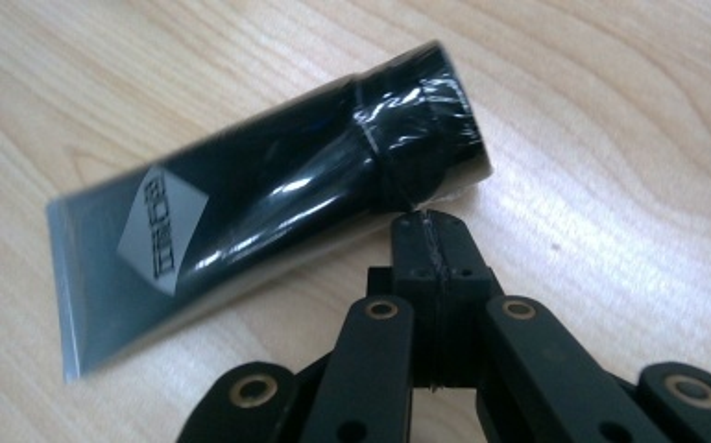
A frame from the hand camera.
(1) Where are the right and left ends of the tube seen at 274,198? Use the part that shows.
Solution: 469,105 and 21,318
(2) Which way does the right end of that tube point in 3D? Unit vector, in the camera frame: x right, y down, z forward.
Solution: x=0.88, y=-0.39, z=-0.25
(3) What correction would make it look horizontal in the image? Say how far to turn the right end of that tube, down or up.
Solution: turn it down by 25 degrees
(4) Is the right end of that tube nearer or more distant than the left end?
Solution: nearer
